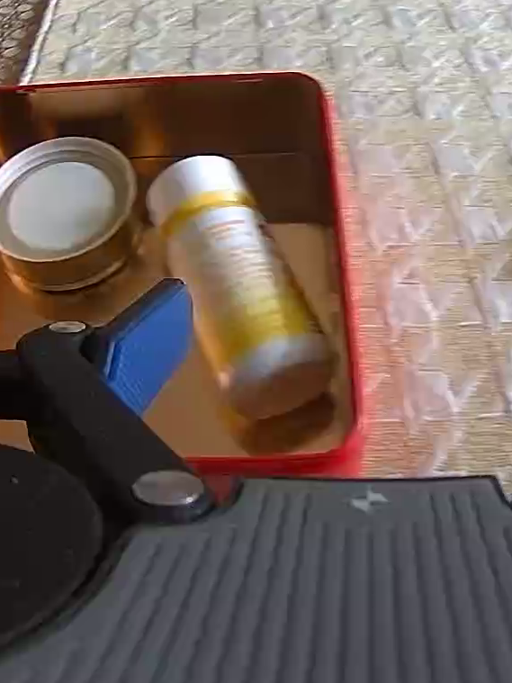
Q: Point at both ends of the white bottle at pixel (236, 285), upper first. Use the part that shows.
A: (180, 160) and (296, 407)
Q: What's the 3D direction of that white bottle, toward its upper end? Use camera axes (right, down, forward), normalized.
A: [-0.37, -0.80, 0.48]
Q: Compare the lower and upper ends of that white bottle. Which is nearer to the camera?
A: lower
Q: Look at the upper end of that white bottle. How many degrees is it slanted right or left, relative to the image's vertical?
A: left by 25 degrees
